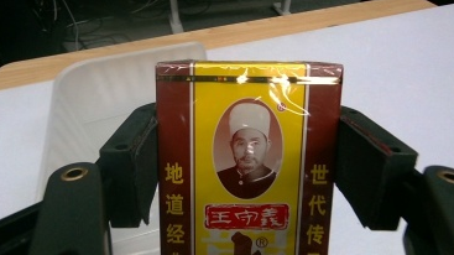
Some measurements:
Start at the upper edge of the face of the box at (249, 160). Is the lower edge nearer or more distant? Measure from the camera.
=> More distant
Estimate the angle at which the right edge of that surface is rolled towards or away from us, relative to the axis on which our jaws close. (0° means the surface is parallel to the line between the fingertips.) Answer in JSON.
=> {"direction": "none", "degrees": 0}
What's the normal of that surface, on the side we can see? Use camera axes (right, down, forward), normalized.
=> [0.03, 0.11, -0.99]
